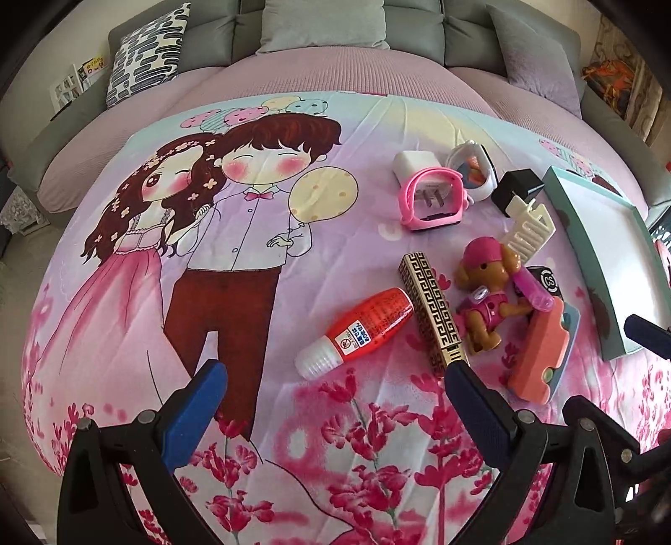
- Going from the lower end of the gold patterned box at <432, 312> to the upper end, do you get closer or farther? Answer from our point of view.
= Farther.
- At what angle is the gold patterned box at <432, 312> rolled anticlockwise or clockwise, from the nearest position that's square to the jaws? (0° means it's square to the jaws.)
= Anticlockwise by 18 degrees.
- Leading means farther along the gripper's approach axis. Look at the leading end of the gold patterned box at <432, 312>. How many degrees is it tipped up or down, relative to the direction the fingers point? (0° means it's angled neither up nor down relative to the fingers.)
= Up by 49 degrees.
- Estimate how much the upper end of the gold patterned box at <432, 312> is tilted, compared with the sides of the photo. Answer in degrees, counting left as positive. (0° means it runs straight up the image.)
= 21
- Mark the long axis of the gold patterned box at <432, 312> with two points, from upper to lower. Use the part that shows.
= <408, 253> and <453, 371>
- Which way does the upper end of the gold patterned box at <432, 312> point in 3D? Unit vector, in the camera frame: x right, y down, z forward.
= x=-0.24, y=-0.85, z=0.47
